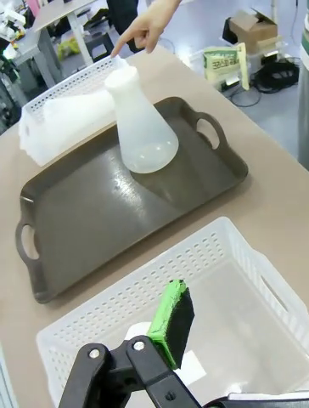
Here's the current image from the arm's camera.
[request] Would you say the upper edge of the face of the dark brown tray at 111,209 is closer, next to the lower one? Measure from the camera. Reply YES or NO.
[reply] NO
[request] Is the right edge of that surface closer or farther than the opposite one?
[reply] closer
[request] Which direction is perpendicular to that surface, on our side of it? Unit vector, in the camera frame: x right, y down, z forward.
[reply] (-0.34, -0.57, -0.75)
